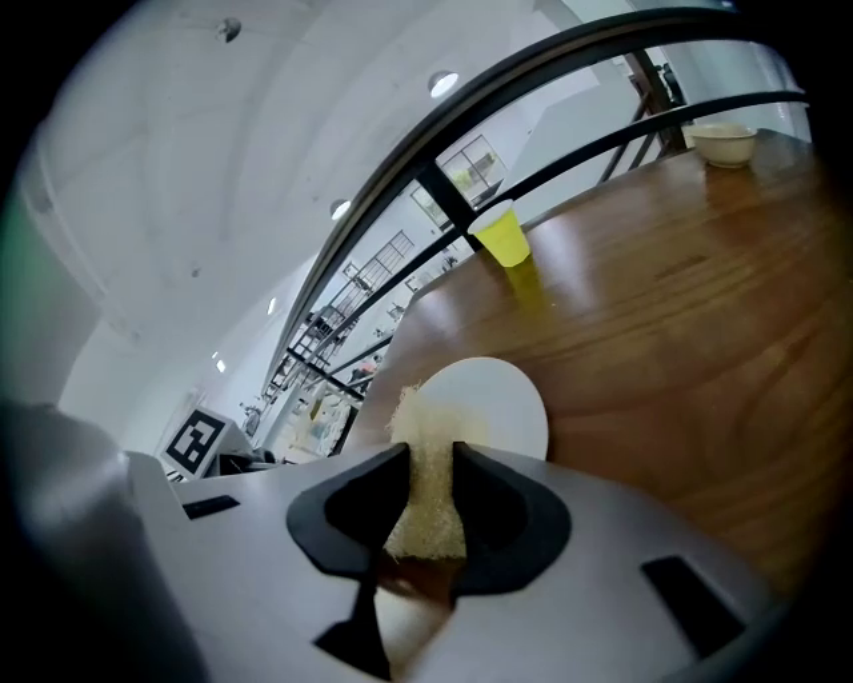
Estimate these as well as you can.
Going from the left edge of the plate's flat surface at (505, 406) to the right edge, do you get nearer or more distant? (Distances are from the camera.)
nearer

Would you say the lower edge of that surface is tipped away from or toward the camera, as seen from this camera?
toward the camera

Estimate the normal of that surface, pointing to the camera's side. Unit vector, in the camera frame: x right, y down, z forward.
x=-0.72, y=-0.51, z=-0.47

